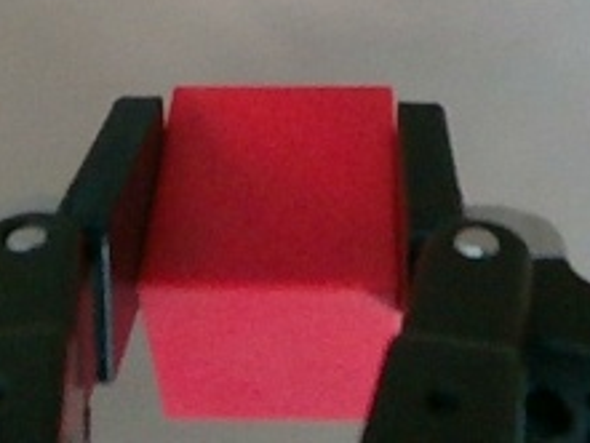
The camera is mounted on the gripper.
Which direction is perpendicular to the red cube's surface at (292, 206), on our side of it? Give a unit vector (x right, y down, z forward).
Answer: x=-0.07, y=-0.55, z=-0.83
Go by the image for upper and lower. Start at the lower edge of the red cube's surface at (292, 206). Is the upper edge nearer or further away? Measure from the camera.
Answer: further away
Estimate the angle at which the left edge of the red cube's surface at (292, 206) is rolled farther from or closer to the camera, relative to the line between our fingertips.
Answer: 1 deg farther
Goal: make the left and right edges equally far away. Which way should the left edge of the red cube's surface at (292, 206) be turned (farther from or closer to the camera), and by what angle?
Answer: turn it 5 deg closer to the camera
